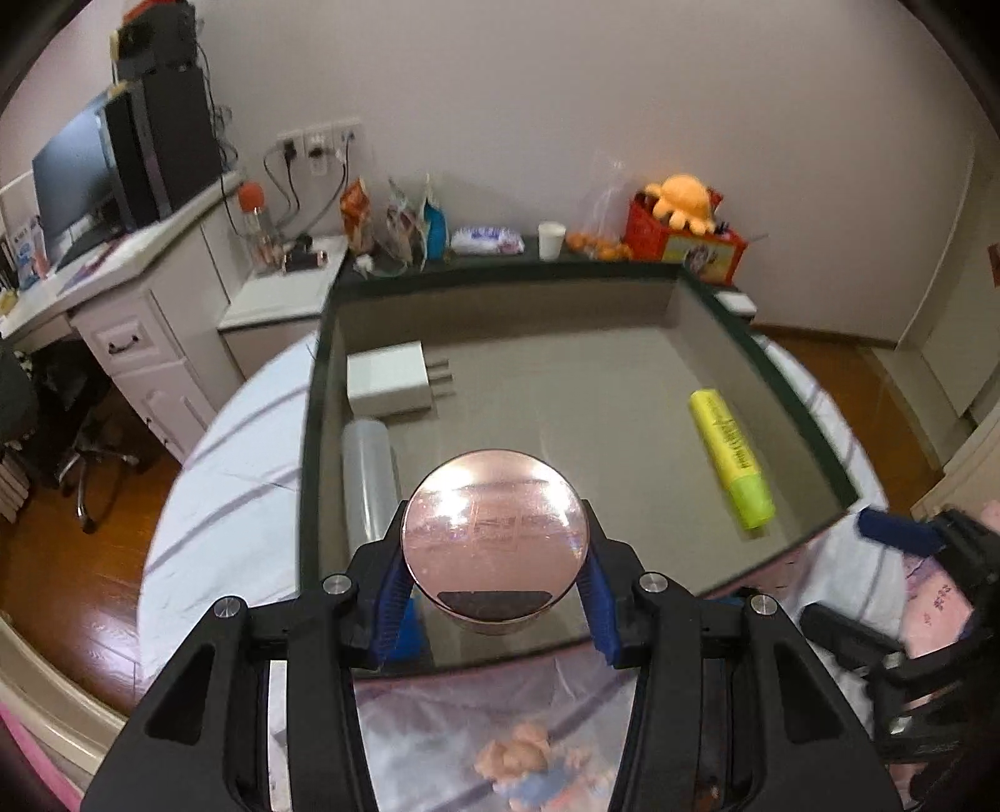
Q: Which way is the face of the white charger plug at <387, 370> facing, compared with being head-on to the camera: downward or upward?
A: up
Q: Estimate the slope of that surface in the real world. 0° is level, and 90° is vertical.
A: 1°
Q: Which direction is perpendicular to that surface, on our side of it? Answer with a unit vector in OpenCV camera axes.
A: [0.06, -0.62, -0.78]
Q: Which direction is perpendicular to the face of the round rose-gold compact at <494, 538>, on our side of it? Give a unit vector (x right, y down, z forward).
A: [0.00, -0.54, -0.84]
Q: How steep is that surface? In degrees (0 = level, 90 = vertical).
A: 7°
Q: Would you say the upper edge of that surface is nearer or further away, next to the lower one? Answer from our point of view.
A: further away
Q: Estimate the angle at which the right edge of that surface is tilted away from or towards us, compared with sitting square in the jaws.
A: towards by 2°
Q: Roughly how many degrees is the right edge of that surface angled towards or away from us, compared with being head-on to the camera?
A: towards by 1°
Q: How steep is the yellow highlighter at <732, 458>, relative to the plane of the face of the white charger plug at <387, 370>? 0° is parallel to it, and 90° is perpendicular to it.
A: 3°
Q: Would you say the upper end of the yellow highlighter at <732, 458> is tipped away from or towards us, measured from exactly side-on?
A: away
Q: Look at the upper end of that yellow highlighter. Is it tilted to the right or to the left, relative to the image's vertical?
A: left
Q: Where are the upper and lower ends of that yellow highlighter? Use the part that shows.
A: <699, 388> and <759, 530>
